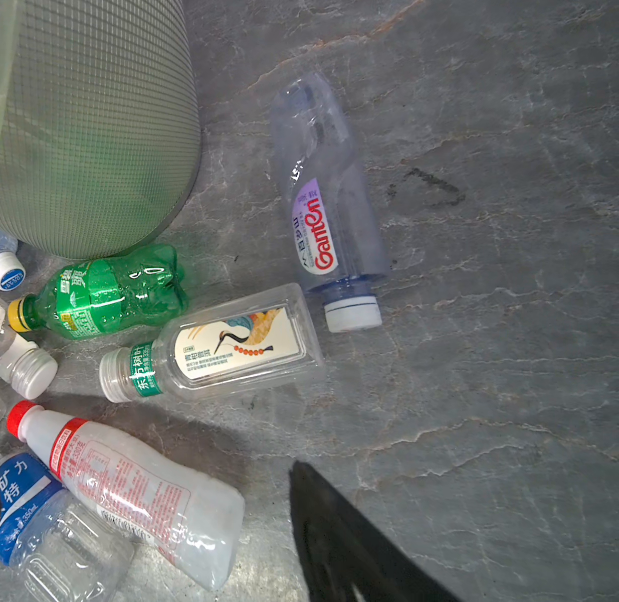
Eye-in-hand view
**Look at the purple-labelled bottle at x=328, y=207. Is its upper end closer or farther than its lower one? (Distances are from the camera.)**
Farther

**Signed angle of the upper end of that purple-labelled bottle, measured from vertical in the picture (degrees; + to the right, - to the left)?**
-12

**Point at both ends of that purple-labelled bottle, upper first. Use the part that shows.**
x=299, y=78 and x=354, y=330

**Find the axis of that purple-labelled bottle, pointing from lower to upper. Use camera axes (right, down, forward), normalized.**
(-0.17, -0.97, 0.17)

